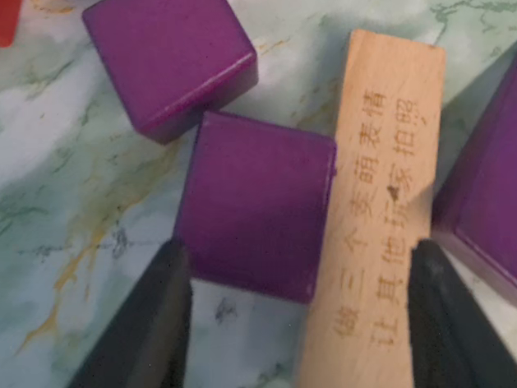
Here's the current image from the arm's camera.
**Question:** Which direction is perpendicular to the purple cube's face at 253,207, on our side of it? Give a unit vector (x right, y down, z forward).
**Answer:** (0.00, -0.01, -1.00)

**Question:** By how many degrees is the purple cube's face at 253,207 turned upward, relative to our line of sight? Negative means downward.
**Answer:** -1

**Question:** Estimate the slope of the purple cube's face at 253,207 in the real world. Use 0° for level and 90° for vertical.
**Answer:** 0°

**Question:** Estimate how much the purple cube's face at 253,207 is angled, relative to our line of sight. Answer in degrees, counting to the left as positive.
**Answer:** 0

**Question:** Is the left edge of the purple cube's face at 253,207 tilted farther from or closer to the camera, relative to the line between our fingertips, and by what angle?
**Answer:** Closer to the camera by 3°

